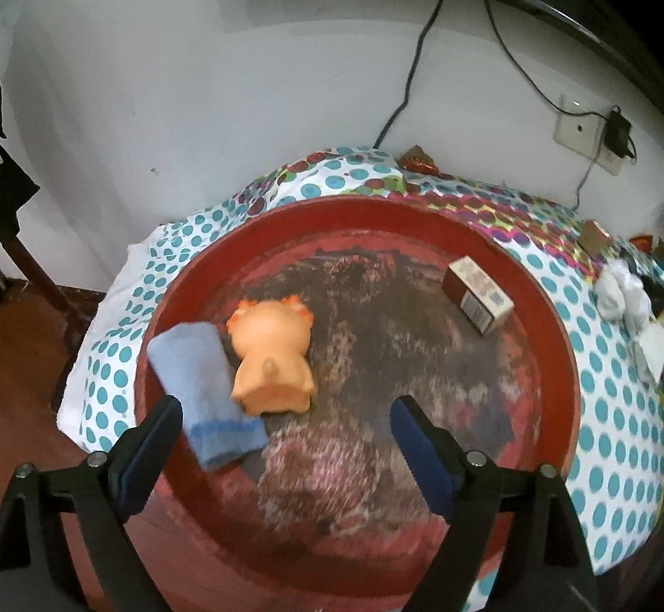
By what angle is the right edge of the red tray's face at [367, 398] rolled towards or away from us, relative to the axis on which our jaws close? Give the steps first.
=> Normal (right, down, forward): x=0.01, y=-0.62, z=-0.78
Line between the fingertips: x=0.99, y=0.01, z=0.17
Result: towards us by 7 deg
